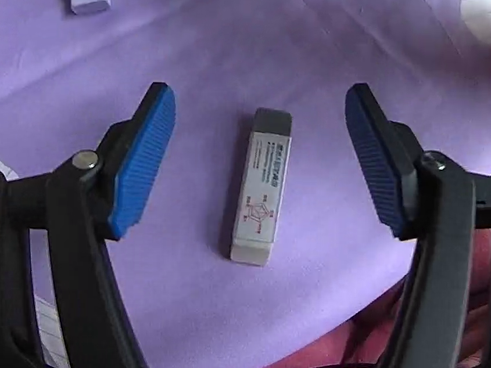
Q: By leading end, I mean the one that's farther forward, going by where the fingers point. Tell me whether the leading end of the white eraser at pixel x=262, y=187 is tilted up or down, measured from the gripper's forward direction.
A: Up.
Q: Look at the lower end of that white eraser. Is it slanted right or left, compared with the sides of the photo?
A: Left.
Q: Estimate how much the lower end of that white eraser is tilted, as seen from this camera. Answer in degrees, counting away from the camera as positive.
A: -1
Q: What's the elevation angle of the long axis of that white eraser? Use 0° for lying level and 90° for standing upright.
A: 0°.
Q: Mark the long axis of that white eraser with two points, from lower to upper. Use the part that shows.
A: x=248, y=263 and x=275, y=110
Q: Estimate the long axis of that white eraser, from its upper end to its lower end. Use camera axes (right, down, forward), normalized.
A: (-0.18, 0.98, -0.03)
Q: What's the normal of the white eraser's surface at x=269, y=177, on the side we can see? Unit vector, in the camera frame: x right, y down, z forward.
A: (-0.01, -0.04, -1.00)
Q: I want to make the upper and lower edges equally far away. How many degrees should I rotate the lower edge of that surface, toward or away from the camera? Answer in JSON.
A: {"turn": "away", "degrees": 3}
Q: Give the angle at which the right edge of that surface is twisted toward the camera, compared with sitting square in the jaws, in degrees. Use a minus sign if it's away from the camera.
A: -2
